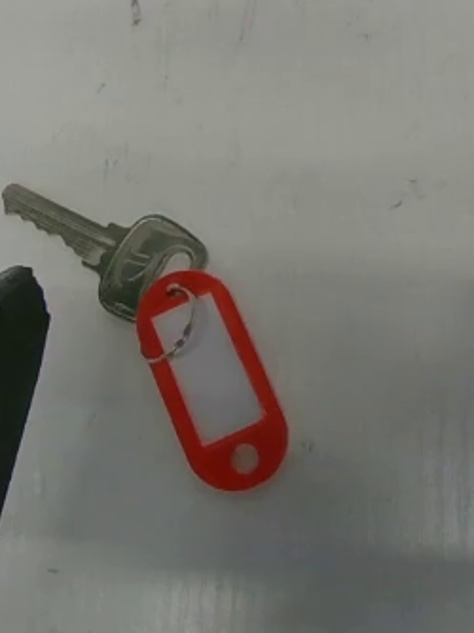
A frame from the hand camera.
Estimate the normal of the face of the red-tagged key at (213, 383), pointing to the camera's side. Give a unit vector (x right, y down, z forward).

(-0.14, -0.17, -0.98)

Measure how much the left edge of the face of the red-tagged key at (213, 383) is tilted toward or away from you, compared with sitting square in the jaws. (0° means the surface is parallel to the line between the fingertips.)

Away from me by 4 degrees

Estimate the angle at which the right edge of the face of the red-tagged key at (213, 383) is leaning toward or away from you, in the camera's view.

Toward me by 9 degrees

